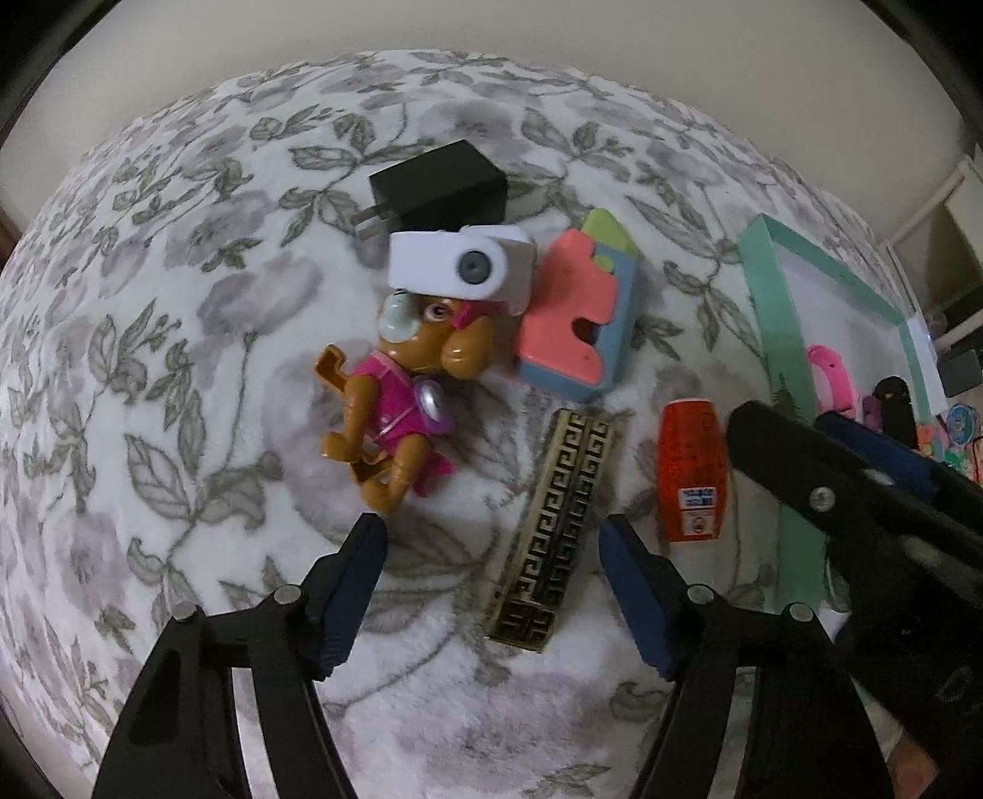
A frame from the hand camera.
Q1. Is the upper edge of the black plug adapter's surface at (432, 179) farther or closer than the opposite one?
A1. Farther

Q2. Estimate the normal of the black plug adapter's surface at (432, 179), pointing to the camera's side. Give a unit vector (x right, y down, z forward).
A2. (0.01, -0.28, -0.96)

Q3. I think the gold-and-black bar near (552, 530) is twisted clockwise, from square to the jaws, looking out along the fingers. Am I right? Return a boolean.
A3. True

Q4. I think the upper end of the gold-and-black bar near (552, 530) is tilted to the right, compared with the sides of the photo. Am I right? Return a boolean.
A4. True

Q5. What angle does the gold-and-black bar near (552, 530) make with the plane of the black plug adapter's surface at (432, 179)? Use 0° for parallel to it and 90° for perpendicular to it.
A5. 5 degrees

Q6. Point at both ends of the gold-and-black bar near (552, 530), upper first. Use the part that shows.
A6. (587, 409) and (510, 648)

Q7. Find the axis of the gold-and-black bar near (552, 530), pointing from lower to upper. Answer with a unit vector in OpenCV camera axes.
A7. (0.32, -0.88, 0.35)

